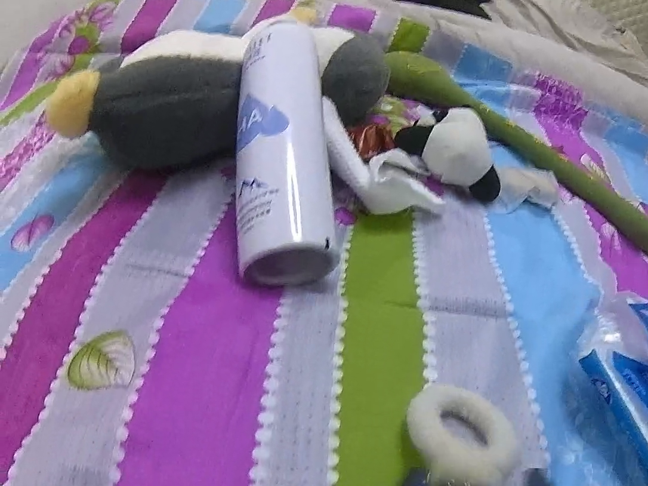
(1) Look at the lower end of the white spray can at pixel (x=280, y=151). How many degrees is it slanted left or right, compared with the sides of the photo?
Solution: Right by 1°
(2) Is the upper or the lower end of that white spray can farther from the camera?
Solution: The upper end
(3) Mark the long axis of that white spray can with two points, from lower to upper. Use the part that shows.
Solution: (x=289, y=286) and (x=284, y=18)
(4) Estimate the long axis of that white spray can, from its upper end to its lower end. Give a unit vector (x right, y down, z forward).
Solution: x=0.13, y=0.89, z=-0.45
